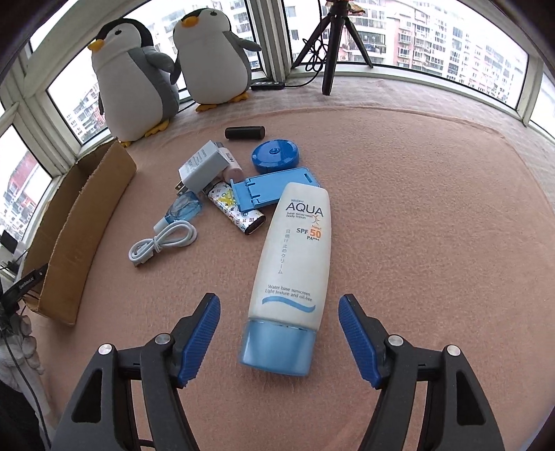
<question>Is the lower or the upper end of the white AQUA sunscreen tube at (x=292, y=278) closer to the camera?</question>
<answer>Lower</answer>
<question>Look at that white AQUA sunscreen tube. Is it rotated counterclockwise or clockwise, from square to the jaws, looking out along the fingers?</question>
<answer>CW</answer>
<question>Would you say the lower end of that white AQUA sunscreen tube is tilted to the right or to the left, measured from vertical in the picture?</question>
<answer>Left</answer>
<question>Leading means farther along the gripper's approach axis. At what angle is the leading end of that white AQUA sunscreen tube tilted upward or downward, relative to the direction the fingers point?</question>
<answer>Up by 46°</answer>
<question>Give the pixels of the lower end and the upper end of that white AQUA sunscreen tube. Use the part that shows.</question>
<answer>(x=275, y=373) and (x=307, y=183)</answer>
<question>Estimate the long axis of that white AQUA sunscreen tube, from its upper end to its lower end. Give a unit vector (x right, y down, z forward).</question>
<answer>[-0.18, 0.82, -0.54]</answer>
